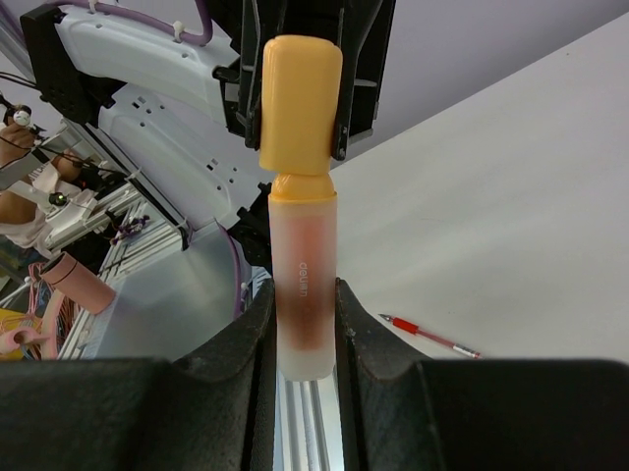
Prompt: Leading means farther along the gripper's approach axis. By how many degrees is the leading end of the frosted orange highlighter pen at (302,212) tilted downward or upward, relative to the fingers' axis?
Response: 59 degrees up.

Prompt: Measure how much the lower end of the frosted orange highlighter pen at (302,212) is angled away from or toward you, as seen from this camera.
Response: 18 degrees away.

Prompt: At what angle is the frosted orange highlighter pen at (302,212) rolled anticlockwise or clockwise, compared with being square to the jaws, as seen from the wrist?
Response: 0 degrees.

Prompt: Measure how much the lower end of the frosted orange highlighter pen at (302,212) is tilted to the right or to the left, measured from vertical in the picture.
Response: 1 degree right.

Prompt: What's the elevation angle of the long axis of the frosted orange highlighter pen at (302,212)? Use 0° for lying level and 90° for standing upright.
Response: 56 degrees.

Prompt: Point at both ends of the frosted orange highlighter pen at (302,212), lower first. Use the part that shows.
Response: (305,380) and (298,35)

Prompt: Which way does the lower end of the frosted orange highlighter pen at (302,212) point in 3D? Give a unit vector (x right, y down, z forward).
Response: x=0.01, y=0.95, z=0.31

